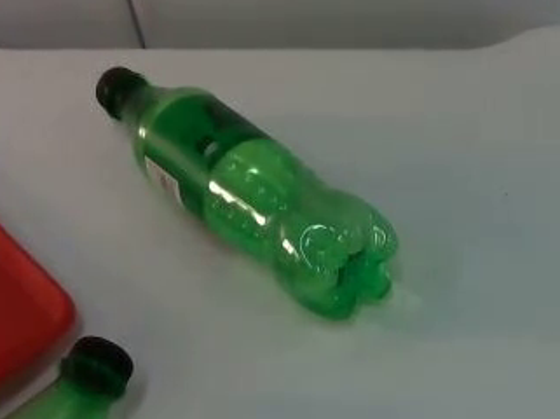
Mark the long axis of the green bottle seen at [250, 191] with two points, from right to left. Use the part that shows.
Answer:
[384, 297] and [103, 74]
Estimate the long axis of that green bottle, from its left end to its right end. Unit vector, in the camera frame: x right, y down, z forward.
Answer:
(0.61, 0.48, -0.63)
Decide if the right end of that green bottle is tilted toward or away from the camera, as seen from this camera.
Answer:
Toward.
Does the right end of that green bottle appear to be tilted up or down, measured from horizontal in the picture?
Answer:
Down.
